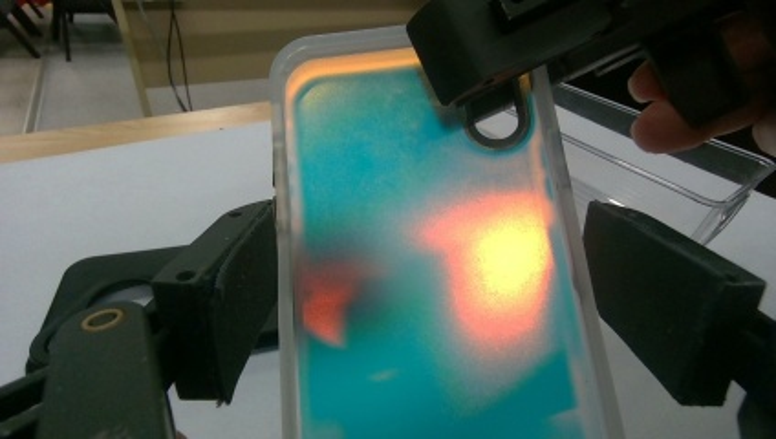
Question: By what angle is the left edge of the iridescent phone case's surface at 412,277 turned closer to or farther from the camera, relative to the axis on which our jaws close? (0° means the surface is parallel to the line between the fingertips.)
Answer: Farther from the camera by 2 deg

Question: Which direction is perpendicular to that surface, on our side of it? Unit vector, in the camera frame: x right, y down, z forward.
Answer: (-0.03, -0.24, -0.97)

